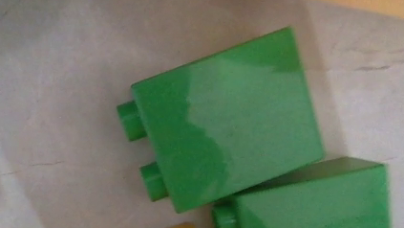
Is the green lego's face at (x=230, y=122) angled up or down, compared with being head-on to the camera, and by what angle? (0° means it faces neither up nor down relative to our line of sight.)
2° down
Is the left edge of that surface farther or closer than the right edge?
closer
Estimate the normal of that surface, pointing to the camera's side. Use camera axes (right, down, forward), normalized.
[0.20, 0.02, -0.98]
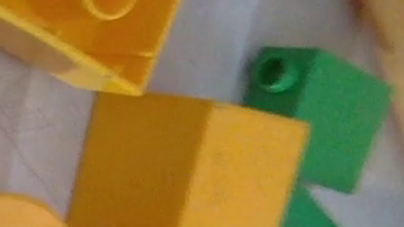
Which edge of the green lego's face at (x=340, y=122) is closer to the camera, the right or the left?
the left edge
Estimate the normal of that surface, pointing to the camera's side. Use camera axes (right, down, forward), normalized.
[0.77, 0.14, -0.63]
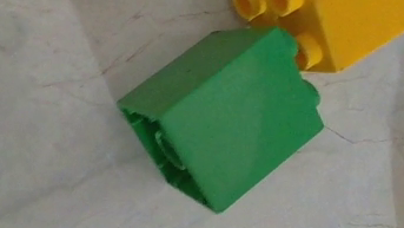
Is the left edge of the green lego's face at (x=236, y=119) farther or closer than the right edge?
closer
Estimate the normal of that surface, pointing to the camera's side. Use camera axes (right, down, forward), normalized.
[0.46, 0.10, -0.88]
